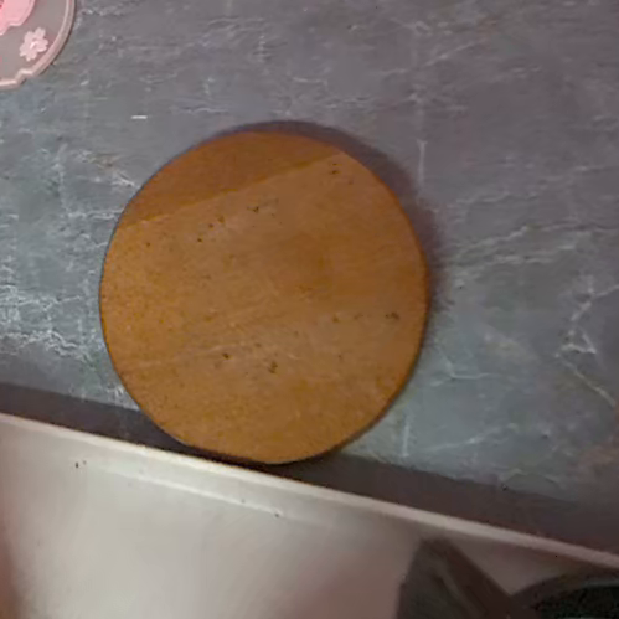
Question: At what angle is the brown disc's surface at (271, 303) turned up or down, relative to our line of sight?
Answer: Up by 16°.

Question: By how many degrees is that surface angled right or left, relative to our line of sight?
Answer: Left by 11°.

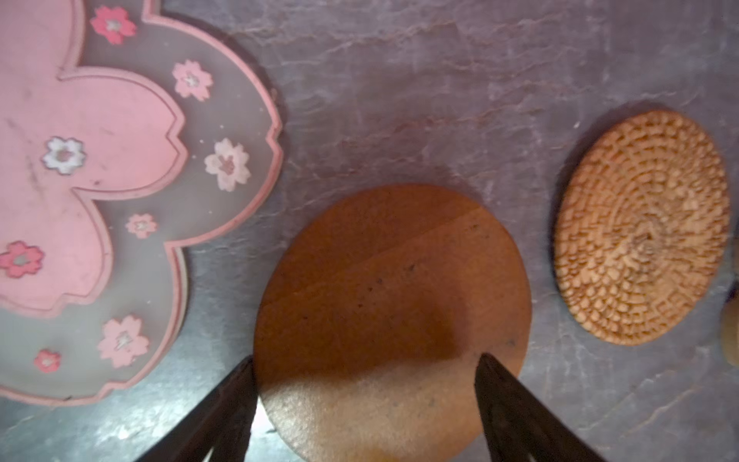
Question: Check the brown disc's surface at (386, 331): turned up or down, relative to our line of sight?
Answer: Down.

